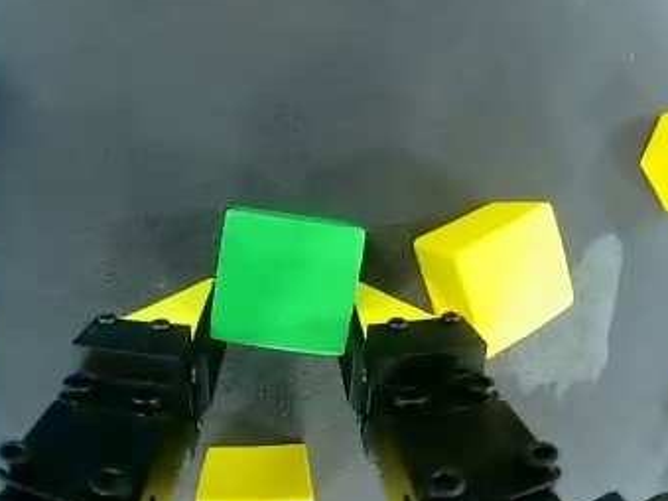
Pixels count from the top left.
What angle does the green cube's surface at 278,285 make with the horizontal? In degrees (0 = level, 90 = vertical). 4°
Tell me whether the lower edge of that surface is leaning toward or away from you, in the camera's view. Away
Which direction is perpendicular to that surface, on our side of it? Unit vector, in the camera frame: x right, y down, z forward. (0.14, 0.19, -0.97)
